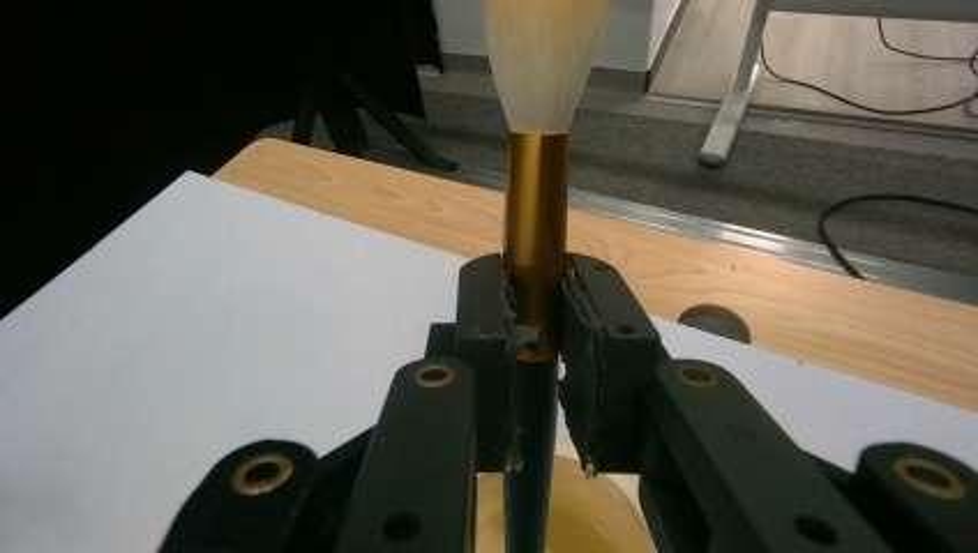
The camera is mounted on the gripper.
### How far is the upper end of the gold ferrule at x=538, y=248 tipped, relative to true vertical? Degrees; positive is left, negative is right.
-5

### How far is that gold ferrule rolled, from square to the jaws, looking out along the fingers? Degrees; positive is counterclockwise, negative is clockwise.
3

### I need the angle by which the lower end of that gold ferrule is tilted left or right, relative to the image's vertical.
right by 2°

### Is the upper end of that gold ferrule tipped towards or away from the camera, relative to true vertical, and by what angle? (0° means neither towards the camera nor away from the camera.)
away from the camera by 38°

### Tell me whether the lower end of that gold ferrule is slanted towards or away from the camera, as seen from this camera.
away from the camera

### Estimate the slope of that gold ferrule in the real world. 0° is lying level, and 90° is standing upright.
51°

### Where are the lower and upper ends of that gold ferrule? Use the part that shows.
x=541, y=360 and x=534, y=133

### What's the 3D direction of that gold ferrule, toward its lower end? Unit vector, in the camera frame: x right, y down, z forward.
(0.05, 0.98, 0.21)

